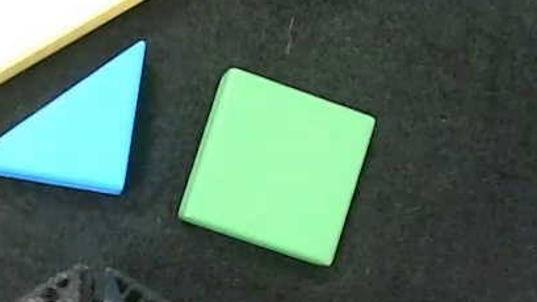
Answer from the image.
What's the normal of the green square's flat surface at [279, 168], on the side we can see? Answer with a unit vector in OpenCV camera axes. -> x=0.29, y=-0.16, z=-0.94
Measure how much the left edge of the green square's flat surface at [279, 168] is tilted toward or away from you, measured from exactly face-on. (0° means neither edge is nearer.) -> Toward me by 18°
